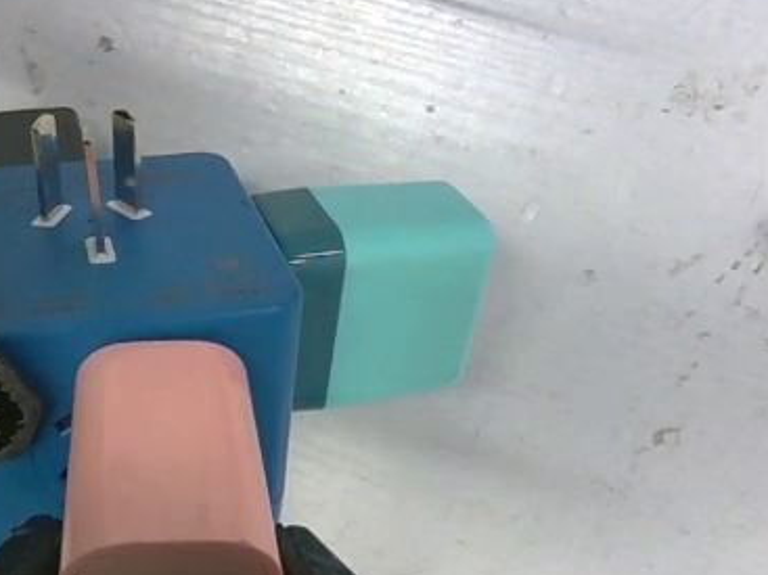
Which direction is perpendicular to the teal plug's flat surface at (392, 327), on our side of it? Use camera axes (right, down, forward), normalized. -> x=0.35, y=0.50, z=-0.79
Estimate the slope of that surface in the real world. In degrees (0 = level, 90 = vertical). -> 30°
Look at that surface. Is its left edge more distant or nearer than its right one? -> nearer
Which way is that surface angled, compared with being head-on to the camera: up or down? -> down
